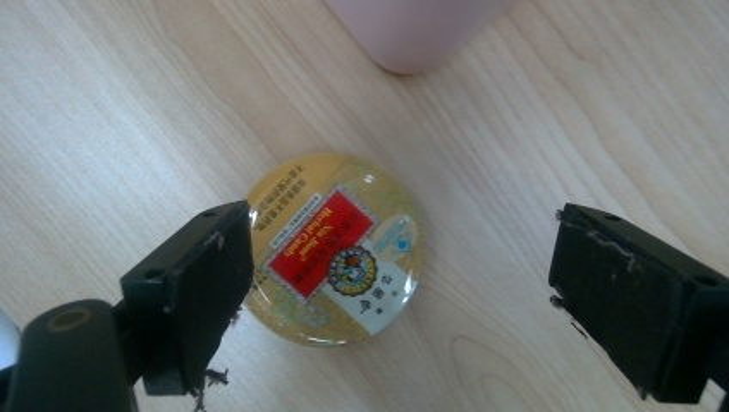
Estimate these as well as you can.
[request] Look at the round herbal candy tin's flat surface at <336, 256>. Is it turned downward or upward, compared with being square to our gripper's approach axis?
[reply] up
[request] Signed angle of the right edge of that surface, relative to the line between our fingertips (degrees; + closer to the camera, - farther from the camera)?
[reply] -5
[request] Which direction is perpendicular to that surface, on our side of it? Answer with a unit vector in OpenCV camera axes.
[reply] [0.10, -0.03, -0.99]
